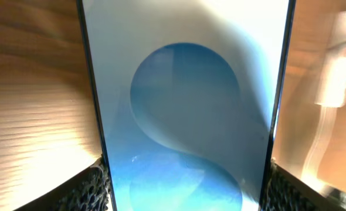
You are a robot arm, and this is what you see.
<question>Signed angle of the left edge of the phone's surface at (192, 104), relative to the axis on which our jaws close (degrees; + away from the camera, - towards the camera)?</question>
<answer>1</answer>
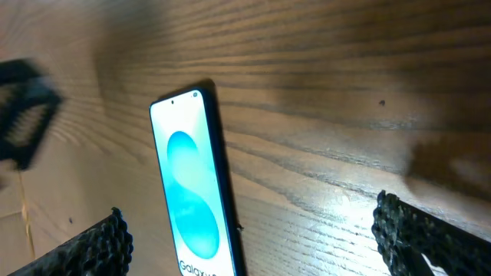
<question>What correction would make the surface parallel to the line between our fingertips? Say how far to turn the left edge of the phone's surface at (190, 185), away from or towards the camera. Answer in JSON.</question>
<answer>{"turn": "towards", "degrees": 39}</answer>
